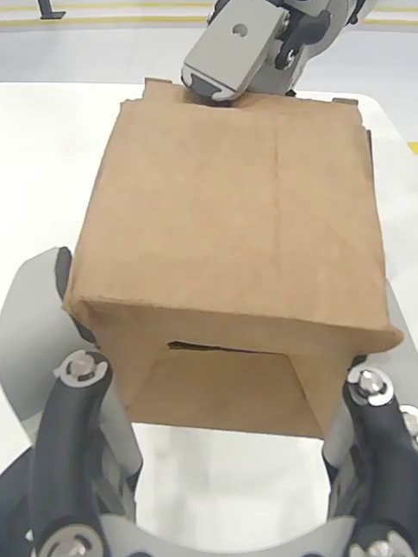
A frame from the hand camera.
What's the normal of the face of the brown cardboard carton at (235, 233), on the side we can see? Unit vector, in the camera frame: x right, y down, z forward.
(0.02, -0.52, -0.86)
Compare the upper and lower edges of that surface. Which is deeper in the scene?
Upper.
